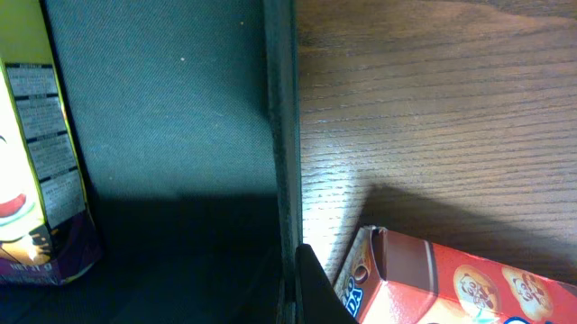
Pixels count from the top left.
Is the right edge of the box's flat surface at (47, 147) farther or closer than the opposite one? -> farther
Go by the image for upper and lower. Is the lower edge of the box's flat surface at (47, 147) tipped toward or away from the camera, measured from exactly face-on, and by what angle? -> 4° toward
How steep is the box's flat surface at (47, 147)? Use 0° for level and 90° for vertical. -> 85°
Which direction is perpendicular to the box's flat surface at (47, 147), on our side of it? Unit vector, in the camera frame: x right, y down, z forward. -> x=0.99, y=-0.03, z=-0.15
